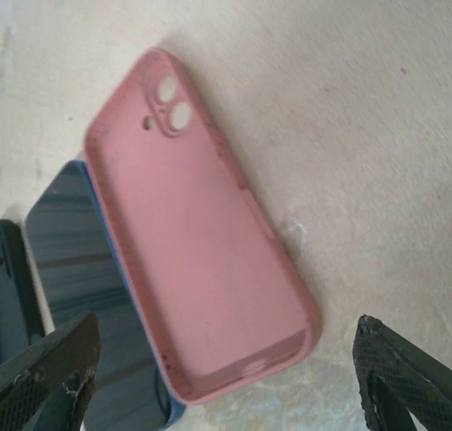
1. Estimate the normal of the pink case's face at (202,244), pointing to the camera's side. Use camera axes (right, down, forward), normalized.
x=-0.56, y=-0.06, z=-0.82
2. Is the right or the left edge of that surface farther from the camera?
The left edge.
